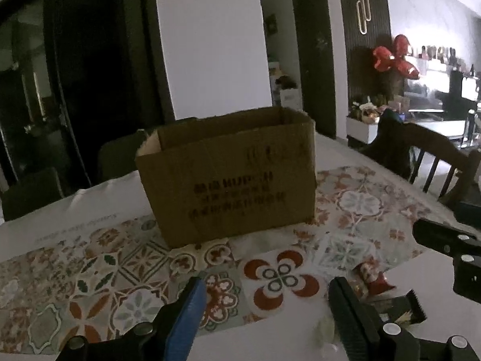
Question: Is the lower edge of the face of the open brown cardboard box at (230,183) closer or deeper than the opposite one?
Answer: deeper

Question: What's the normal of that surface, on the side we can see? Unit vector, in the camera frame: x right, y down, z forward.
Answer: (0.10, 0.44, -0.89)

